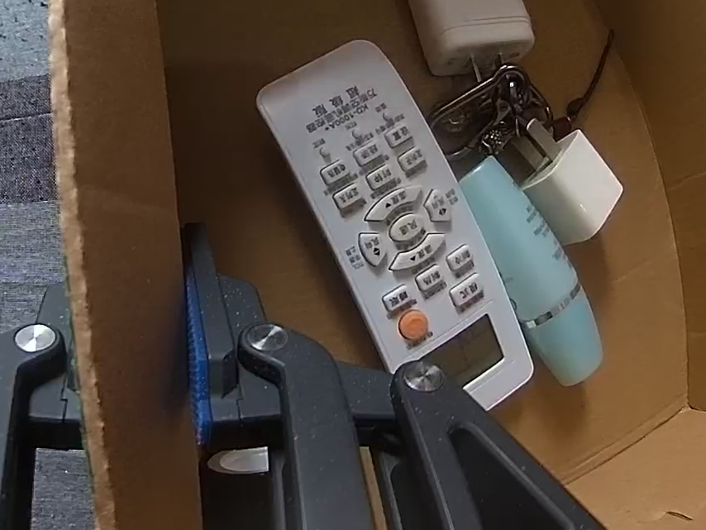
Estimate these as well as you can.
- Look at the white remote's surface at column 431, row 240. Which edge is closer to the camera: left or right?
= left
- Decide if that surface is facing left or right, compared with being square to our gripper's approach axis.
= left
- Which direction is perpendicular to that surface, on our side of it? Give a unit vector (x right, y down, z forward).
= (0.23, 0.03, -0.97)
